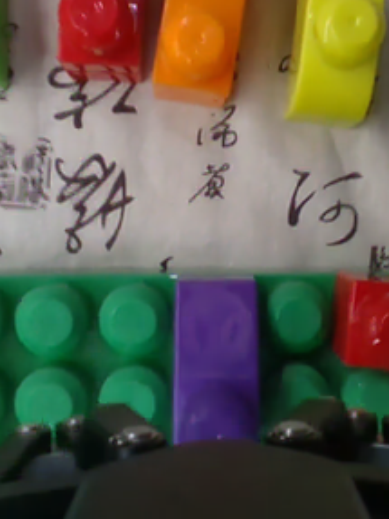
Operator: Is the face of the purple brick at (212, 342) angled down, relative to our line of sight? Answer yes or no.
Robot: no
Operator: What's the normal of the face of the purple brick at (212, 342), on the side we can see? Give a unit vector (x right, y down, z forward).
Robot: x=-0.02, y=-0.29, z=-0.96
